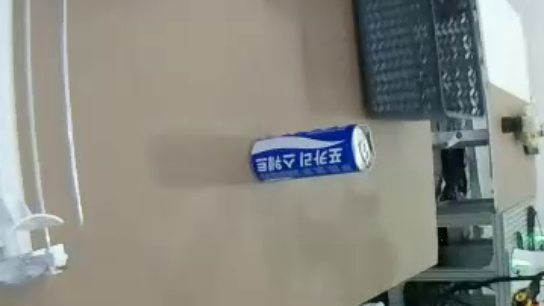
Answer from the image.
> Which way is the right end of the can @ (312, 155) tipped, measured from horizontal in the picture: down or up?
up
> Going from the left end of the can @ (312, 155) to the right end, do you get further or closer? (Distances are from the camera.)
closer
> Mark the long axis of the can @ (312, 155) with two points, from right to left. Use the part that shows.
(373, 145) and (251, 166)
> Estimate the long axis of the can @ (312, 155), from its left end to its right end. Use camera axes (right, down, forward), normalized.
[0.83, -0.16, -0.53]
